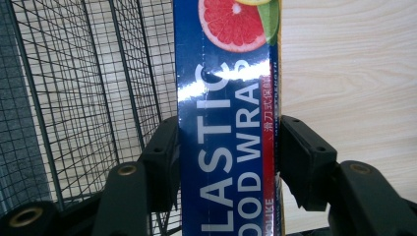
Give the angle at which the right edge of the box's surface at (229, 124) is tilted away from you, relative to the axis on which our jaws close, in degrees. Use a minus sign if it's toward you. -4
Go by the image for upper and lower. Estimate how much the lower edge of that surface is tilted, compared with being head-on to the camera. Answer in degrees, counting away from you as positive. 4
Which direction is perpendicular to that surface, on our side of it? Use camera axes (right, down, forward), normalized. [-0.06, 0.03, -1.00]
